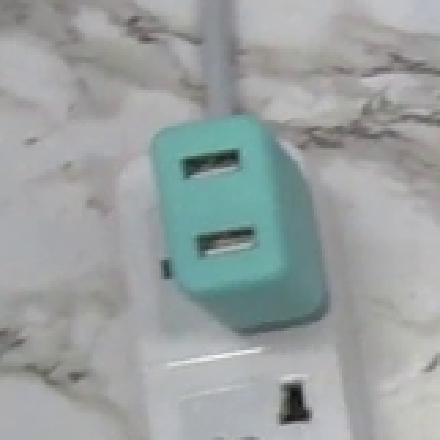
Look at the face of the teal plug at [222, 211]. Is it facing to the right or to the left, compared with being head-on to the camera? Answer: left
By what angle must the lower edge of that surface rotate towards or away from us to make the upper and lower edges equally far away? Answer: turn it away from us by 17 deg
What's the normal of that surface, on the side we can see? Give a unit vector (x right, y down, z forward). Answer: (-0.25, -0.28, -0.93)
